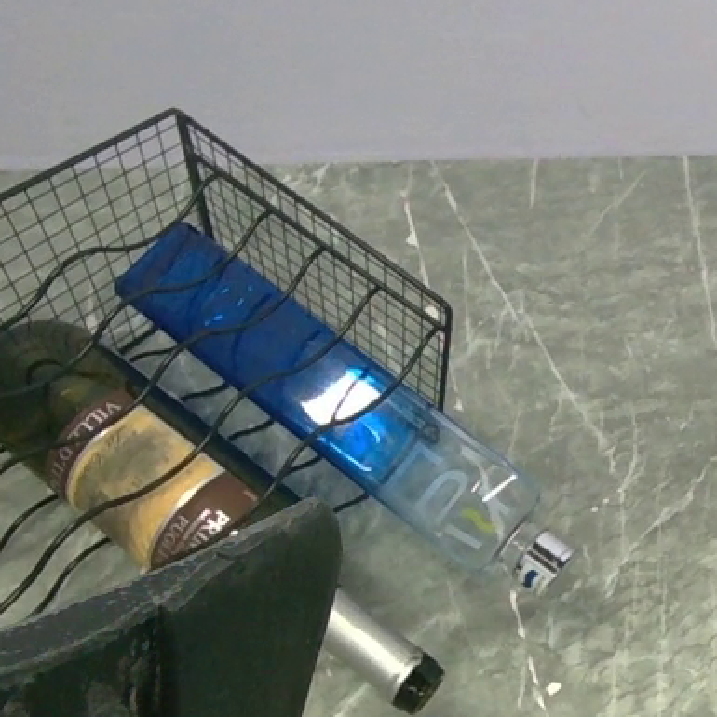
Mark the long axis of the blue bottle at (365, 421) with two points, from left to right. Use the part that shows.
(148, 247) and (557, 575)
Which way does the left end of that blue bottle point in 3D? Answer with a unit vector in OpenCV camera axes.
(-0.71, -0.57, 0.42)
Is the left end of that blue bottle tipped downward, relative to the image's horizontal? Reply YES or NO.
NO
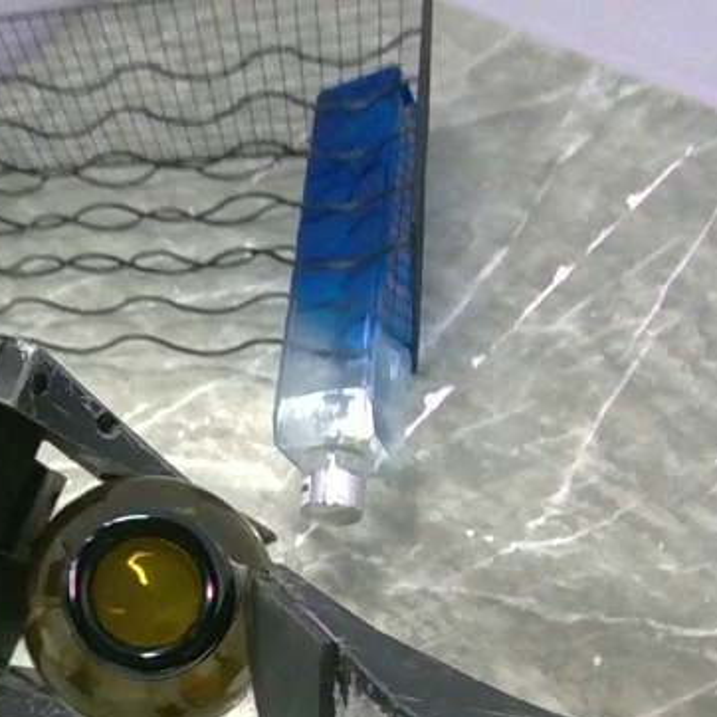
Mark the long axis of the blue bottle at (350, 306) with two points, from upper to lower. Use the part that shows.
(375, 68) and (327, 522)
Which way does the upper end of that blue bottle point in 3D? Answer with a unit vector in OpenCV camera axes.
(0.07, -0.88, 0.46)
